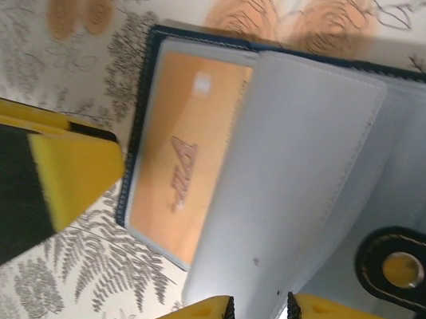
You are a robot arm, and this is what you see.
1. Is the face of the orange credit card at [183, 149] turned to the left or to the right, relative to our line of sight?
Left
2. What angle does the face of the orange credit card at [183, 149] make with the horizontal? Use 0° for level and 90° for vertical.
2°
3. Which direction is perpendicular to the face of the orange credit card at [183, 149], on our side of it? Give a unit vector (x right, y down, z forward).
(-0.66, -0.04, -0.75)
